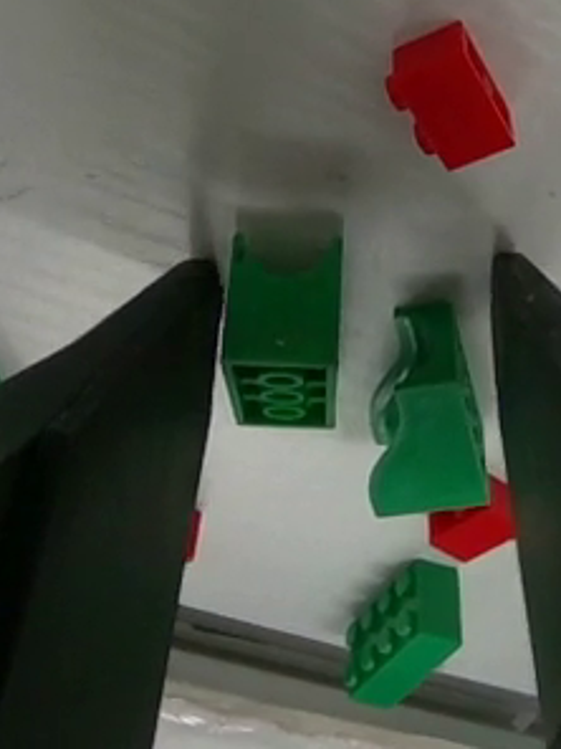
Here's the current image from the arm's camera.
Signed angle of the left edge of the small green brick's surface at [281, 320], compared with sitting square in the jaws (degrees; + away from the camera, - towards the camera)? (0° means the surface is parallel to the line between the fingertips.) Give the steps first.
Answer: Normal (right, down, forward): (-0.03, -0.23, -0.97)
Line between the fingertips: (0.99, 0.00, -0.11)
Result: -5
